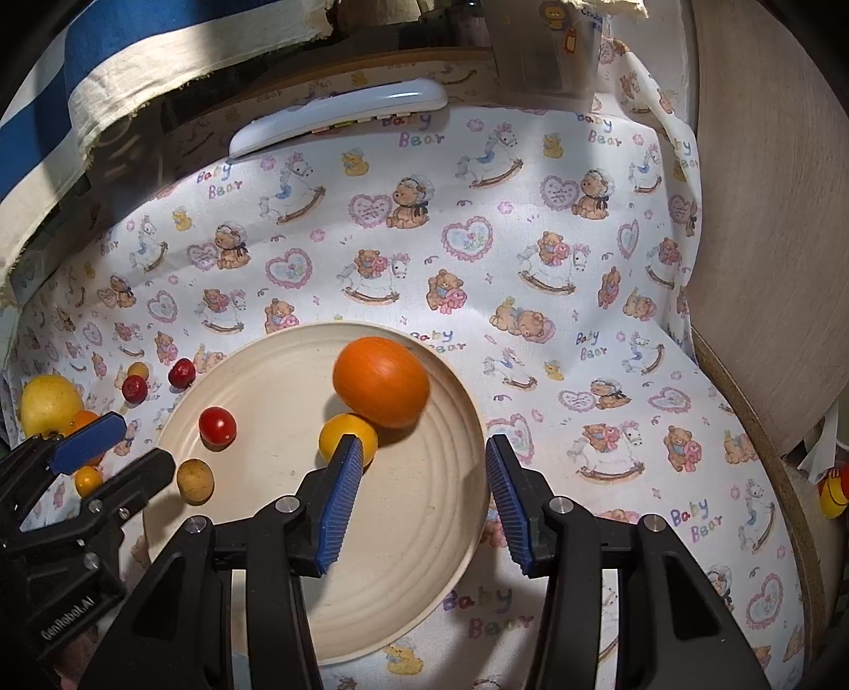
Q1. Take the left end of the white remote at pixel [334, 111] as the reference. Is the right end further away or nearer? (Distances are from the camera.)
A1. nearer

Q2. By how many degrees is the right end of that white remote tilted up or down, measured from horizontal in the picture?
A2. up by 14°

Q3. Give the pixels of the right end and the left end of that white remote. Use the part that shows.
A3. [447, 93] and [226, 148]

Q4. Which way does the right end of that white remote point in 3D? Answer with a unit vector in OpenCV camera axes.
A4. x=0.99, y=-0.07, z=-0.09

